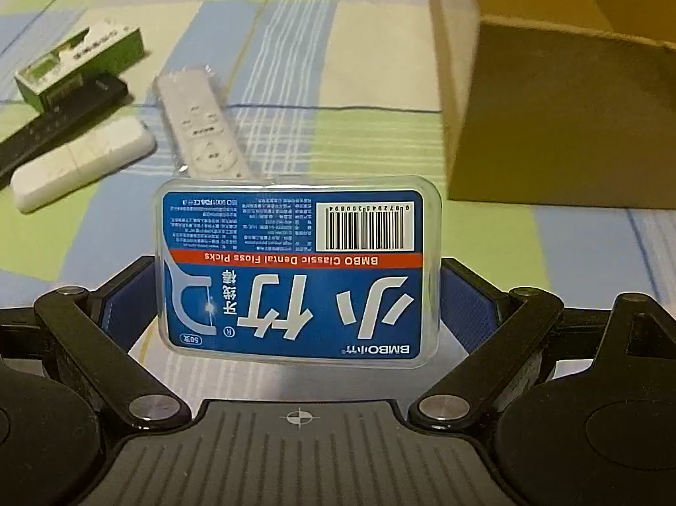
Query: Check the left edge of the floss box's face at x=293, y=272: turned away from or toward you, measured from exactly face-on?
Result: Away from me.
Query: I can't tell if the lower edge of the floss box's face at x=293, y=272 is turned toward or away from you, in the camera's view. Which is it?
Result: Away from me.
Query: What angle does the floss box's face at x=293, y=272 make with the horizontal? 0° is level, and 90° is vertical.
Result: 40°.
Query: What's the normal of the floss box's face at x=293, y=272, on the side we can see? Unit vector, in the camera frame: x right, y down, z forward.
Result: (-0.07, 0.11, -0.99)
